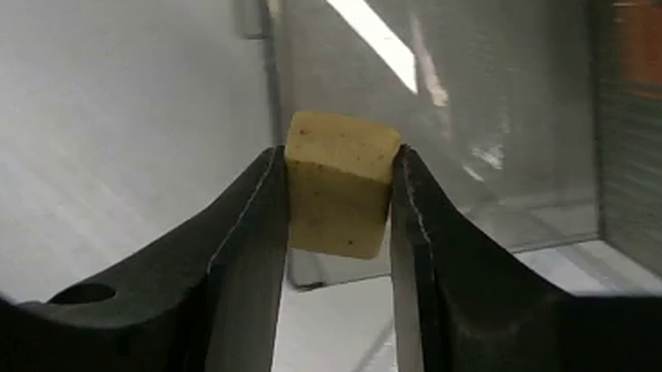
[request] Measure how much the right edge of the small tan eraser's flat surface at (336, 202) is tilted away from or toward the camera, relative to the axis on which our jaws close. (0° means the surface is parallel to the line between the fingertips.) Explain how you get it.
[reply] Normal (right, down, forward): [-0.18, 0.71, -0.68]
Line between the fingertips: [1.00, 0.01, -0.05]
Result: 8 deg toward the camera
